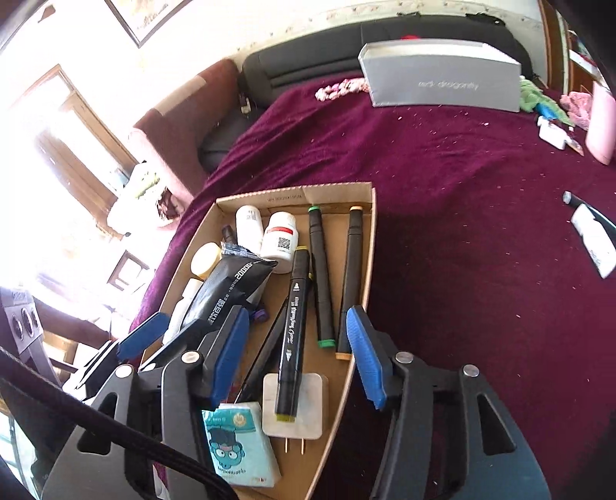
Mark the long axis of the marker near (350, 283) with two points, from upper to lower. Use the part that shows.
(358, 206) and (338, 359)
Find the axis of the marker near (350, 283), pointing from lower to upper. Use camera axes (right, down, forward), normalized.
(0.19, -0.85, 0.50)
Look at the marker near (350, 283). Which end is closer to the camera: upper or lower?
lower
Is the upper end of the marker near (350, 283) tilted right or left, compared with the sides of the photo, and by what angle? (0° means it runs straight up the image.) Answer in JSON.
{"direction": "right", "degrees": 7}
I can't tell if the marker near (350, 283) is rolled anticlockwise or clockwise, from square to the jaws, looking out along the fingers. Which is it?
clockwise
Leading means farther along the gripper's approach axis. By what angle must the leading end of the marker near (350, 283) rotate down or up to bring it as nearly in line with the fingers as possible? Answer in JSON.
{"turn": "down", "degrees": 46}
